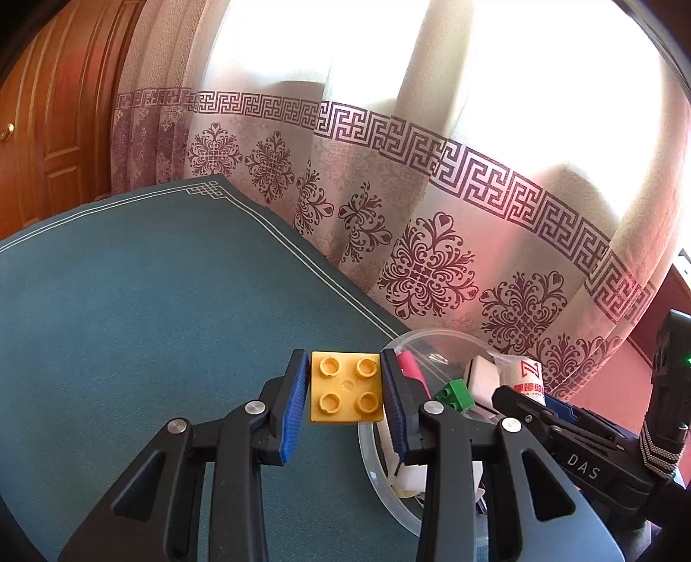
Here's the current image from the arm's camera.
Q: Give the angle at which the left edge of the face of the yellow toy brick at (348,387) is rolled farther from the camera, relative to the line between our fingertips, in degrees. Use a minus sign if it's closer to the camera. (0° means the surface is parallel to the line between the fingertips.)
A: -5
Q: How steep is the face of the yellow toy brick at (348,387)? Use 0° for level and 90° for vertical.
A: 26°
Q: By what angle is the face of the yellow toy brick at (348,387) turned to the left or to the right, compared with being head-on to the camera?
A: right by 7°
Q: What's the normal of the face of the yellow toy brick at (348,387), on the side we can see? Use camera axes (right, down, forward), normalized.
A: x=0.12, y=-0.49, z=-0.86
